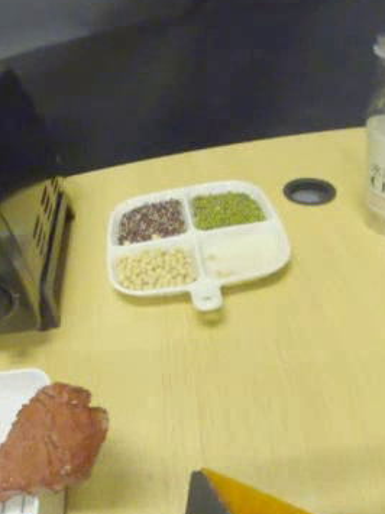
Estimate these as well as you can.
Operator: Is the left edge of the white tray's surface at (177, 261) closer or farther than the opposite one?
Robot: Farther
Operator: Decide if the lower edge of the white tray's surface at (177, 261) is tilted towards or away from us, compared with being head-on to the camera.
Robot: Towards us
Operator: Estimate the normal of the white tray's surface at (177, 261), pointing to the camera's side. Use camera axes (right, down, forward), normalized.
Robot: [-0.11, -0.76, -0.64]
